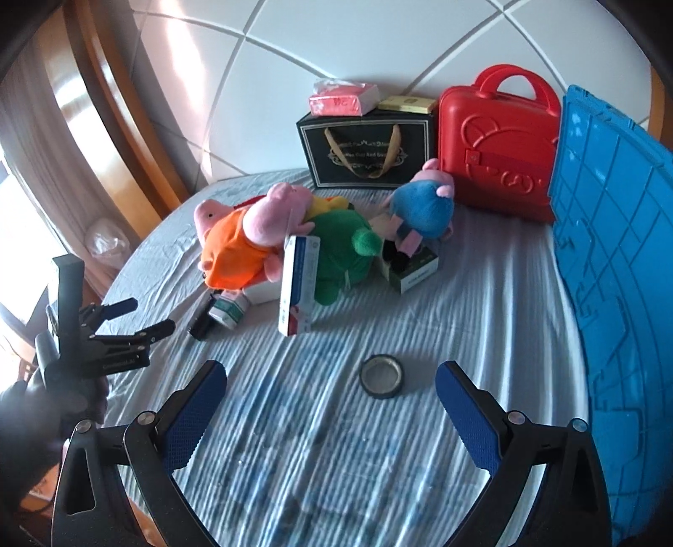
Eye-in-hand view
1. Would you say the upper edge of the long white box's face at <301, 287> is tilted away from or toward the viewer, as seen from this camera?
Toward the viewer.
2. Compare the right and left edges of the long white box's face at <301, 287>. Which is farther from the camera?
The right edge.
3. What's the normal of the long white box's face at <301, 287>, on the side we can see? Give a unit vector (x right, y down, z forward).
(0.65, 0.19, -0.73)
